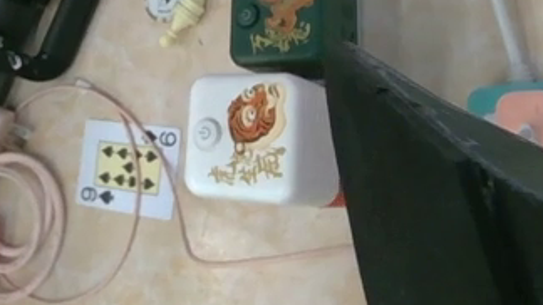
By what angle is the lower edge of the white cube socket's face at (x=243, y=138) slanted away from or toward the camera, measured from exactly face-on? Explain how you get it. Normal (right, down, forward): [-0.40, -0.05, -0.91]
Result: 5° toward.
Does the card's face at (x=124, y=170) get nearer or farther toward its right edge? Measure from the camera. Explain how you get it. Normal (right, down, forward): [-0.44, -0.05, -0.90]
Result: Nearer.
